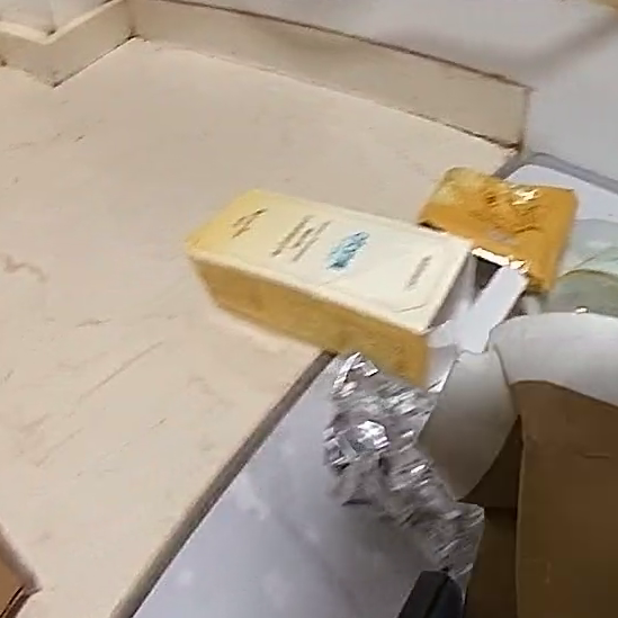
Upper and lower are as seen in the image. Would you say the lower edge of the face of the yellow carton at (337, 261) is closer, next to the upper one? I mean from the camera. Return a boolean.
True
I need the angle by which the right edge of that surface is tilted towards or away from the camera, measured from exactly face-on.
7 deg towards.
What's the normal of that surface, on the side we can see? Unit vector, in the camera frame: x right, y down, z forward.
[-0.13, -0.65, -0.74]
